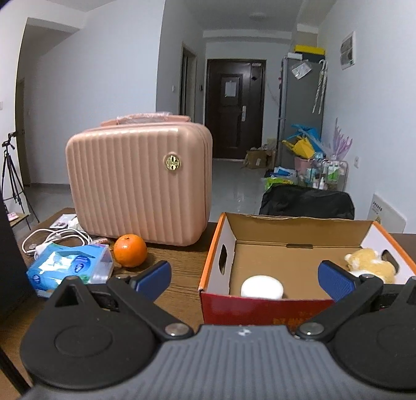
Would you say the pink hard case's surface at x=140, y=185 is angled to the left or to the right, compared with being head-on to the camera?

to the left

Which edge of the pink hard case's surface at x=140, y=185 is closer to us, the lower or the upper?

the upper edge

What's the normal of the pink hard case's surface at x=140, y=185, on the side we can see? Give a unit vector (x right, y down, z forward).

(-0.17, 0.36, -0.92)

